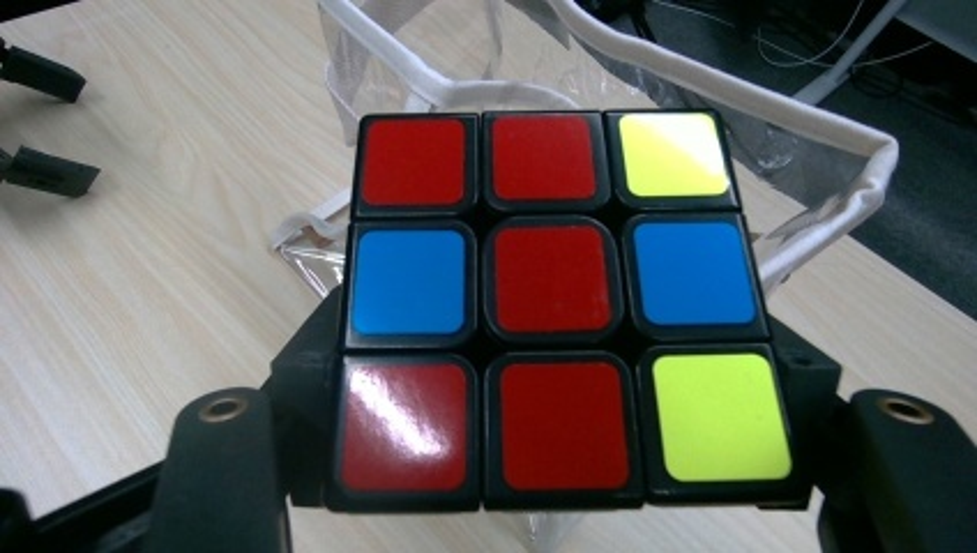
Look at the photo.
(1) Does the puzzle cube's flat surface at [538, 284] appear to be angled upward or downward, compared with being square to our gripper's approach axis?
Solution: up
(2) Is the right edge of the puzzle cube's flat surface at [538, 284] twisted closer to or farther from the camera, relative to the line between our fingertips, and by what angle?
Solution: 3° closer
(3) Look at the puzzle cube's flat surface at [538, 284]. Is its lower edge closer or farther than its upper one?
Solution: closer
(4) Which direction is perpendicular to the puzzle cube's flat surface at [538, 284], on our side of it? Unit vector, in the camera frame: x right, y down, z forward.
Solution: (-0.05, -0.34, -0.94)
